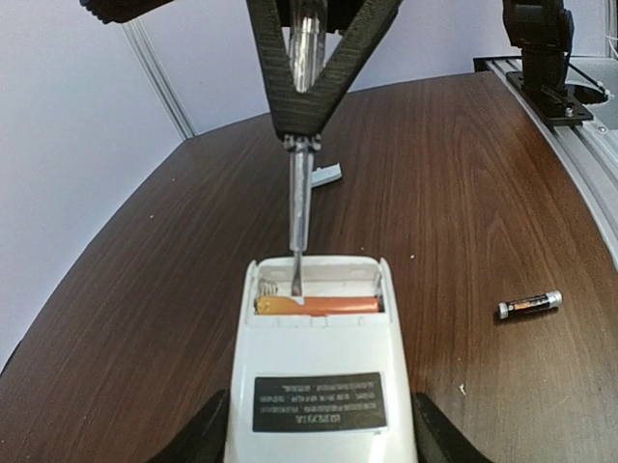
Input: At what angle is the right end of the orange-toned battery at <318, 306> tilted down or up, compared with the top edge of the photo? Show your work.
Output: Ends: right <379, 304>; left <257, 307>
Result: Up by 2°
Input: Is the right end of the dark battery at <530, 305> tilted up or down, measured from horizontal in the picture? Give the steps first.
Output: Ends: right <562, 298>; left <497, 311>
Result: Up
